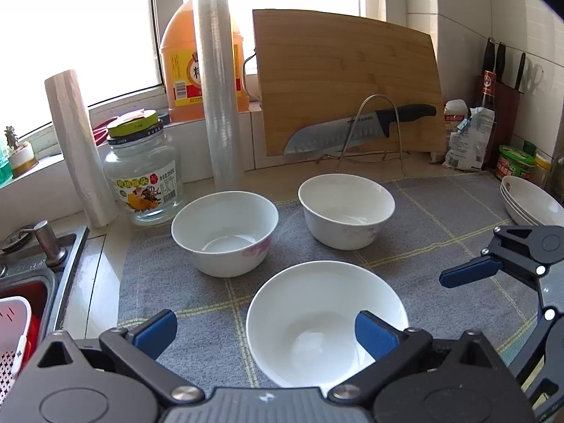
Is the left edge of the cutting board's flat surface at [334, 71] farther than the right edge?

no

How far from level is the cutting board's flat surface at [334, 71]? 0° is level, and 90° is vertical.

68 deg

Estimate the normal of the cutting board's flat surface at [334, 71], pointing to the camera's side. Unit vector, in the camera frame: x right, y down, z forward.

[0.21, 0.18, -0.96]

